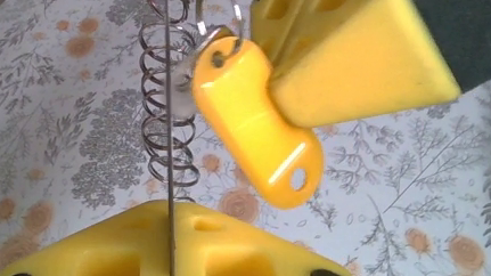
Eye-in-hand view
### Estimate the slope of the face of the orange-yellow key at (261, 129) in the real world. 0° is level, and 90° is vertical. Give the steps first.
Normal (right, down, forward): x=0.55, y=0.14, z=-0.82
Up: x=0.05, y=-0.53, z=-0.84
Result: 50°

